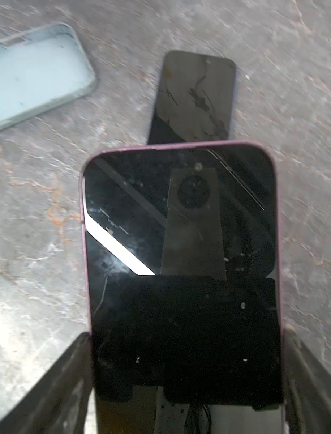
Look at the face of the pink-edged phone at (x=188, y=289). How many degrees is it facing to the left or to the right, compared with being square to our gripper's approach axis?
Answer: left by 3°
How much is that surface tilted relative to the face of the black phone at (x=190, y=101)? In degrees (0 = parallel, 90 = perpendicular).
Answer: 15°
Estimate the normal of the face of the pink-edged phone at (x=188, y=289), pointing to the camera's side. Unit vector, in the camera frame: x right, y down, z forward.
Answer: (-0.12, 0.04, -0.99)
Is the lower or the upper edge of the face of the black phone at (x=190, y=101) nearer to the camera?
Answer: lower
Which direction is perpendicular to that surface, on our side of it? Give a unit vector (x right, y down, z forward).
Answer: (-0.05, -0.21, -0.98)
